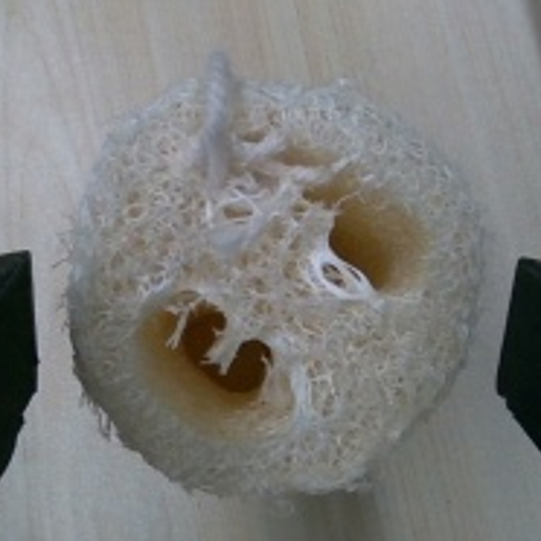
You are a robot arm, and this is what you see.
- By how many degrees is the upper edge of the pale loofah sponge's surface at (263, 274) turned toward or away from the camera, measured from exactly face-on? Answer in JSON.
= {"direction": "toward", "degrees": 6}
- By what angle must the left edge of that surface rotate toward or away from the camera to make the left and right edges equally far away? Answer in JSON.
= {"turn": "away", "degrees": 5}
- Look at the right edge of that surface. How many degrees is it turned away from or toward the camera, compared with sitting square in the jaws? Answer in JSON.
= {"direction": "toward", "degrees": 1}
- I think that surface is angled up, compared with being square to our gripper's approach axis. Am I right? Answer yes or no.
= Yes
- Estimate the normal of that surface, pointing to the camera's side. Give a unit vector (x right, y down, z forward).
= [0.09, 0.09, -0.99]
